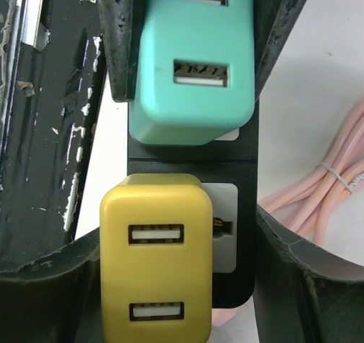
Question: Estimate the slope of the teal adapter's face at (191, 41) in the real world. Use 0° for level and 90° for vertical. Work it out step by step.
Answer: Normal (right, down, forward): [0.17, 0.00, -0.99]
Up: [-0.10, 0.12, -0.99]
Result: 17 degrees

